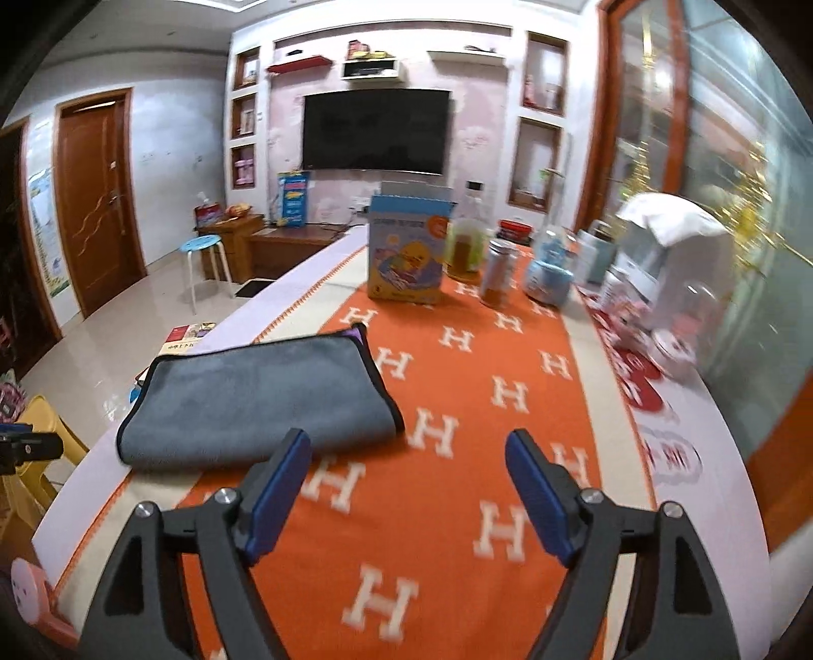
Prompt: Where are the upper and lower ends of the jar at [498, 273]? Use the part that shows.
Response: [504, 240] and [490, 307]

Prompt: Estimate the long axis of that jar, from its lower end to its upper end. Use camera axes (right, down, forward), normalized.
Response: [0.08, -0.86, -0.50]

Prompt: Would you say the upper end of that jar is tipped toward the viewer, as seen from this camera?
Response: Yes.

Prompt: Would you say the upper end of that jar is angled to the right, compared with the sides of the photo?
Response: Yes.

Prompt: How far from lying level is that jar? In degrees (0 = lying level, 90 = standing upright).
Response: 88°.

